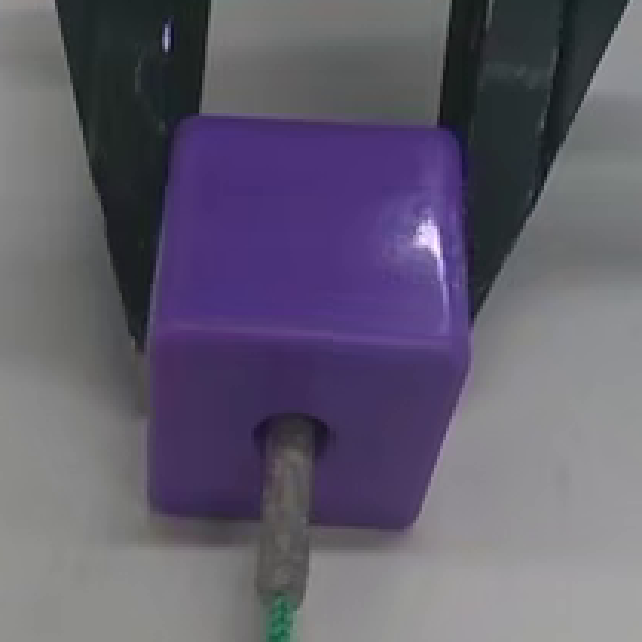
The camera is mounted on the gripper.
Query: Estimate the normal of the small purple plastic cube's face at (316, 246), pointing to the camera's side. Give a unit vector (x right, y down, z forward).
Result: (0.09, -0.68, -0.73)
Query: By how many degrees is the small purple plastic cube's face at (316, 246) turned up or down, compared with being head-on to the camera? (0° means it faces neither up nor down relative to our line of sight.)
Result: Up by 46 degrees.
